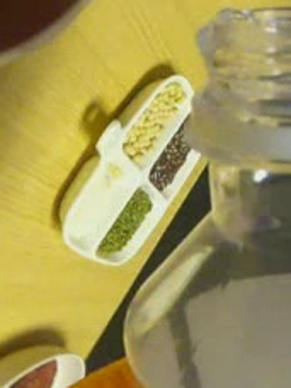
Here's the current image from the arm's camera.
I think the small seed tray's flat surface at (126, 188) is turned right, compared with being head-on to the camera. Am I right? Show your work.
Normal (right, down, forward): x=0.77, y=0.36, z=-0.53
Result: yes
